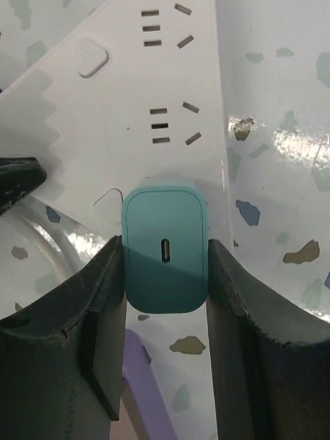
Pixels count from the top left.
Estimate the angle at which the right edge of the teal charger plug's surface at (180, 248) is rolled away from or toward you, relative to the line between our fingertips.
Toward by 1 degree.
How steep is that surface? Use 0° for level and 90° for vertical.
9 degrees.
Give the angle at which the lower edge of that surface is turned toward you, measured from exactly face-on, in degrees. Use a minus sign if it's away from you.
-15
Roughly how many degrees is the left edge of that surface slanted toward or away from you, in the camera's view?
0 degrees.
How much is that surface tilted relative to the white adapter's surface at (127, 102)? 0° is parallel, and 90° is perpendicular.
3 degrees.
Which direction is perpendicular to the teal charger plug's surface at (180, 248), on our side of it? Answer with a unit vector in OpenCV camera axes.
[-0.04, 0.20, -0.98]
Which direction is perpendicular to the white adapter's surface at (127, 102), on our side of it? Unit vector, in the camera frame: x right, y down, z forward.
[-0.04, 0.14, -0.99]
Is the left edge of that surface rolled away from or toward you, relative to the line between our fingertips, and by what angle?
Away by 2 degrees.
